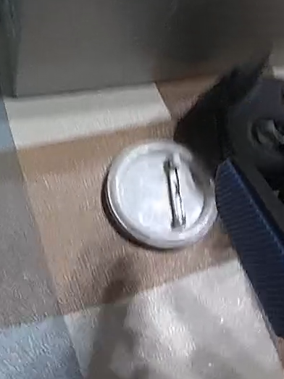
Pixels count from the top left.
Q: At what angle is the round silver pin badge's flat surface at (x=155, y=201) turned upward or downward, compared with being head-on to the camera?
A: 25 degrees up.
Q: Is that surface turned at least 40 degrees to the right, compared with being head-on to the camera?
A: Nope.
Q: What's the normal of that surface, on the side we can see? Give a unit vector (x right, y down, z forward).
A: [0.27, -0.43, -0.86]
